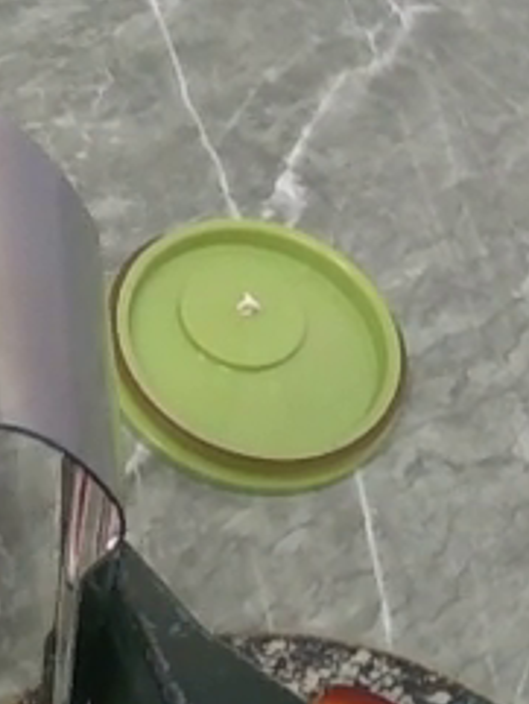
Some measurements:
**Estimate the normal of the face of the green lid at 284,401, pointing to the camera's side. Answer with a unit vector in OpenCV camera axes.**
x=0.25, y=-0.54, z=-0.80

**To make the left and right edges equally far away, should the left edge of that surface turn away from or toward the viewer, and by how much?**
turn it away from the viewer by 18°

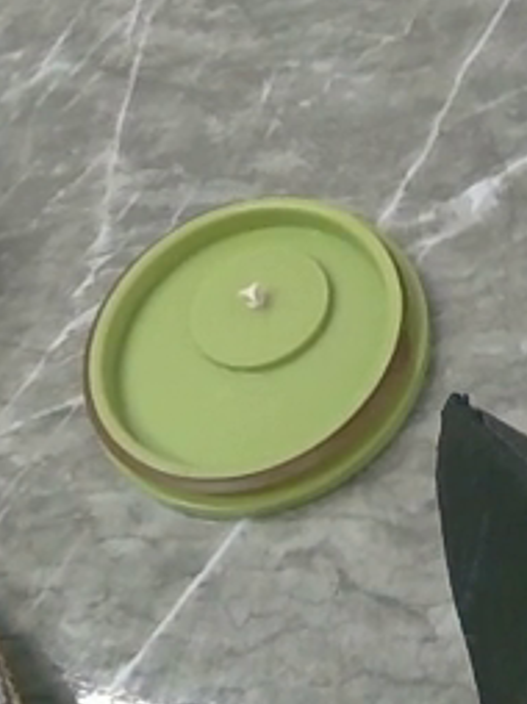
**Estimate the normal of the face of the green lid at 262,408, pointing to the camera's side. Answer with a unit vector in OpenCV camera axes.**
x=-0.38, y=-0.50, z=-0.78

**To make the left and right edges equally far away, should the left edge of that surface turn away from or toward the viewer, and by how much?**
turn it toward the viewer by 25°

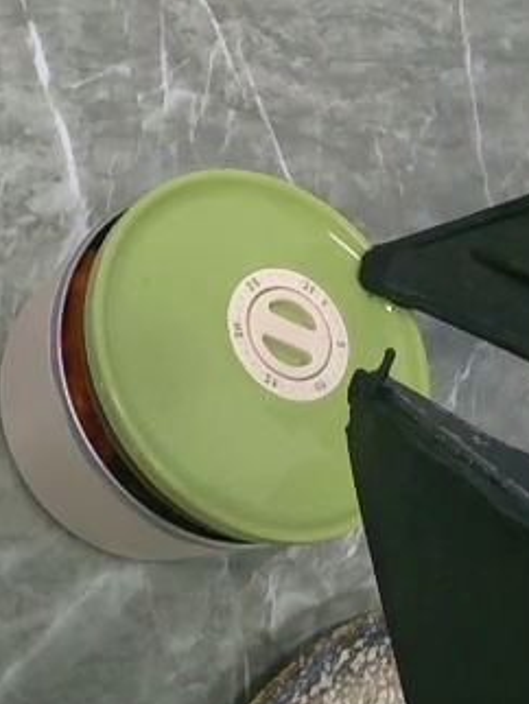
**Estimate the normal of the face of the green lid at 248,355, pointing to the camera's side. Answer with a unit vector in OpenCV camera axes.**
x=0.55, y=-0.31, z=-0.77

